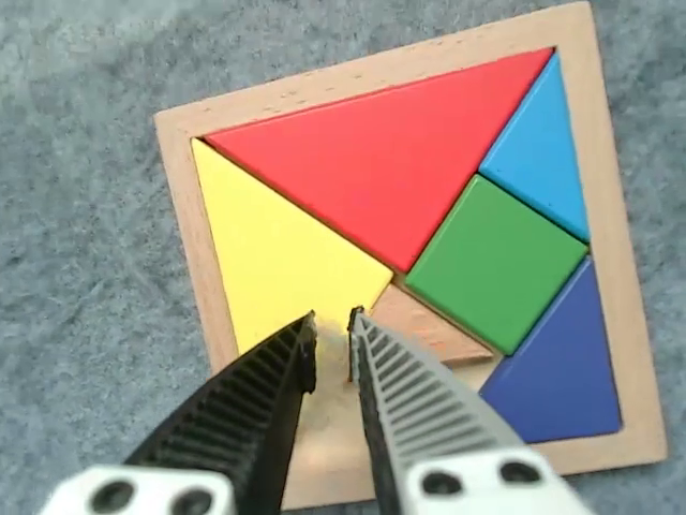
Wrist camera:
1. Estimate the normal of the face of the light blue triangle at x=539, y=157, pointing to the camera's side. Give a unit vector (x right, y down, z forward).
x=-0.12, y=0.09, z=-0.99
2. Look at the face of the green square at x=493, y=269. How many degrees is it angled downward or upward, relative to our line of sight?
6 degrees down
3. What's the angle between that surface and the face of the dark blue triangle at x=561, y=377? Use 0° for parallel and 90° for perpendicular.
1 degree
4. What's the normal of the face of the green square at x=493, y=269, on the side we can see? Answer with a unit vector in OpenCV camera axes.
x=-0.12, y=0.08, z=-0.99
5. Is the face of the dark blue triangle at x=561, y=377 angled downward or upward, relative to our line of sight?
Down
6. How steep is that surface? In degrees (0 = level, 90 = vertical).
5 degrees
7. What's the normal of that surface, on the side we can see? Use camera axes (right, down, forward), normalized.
x=-0.11, y=0.10, z=-0.99
